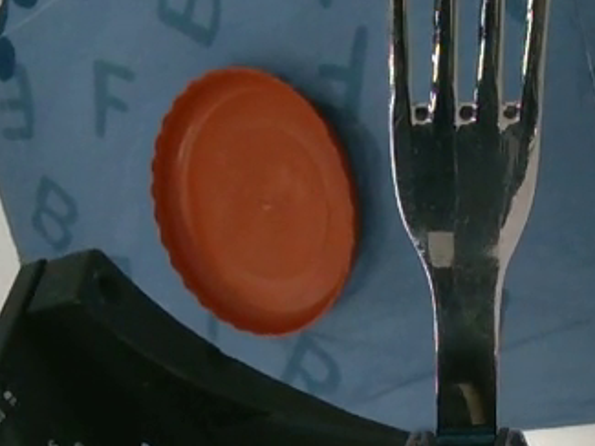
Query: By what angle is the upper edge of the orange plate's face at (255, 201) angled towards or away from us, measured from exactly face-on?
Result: Towards by 8°.
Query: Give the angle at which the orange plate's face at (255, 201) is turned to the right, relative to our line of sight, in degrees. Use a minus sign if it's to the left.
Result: -43
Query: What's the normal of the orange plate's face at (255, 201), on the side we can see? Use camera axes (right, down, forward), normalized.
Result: [-0.63, 0.12, -0.76]
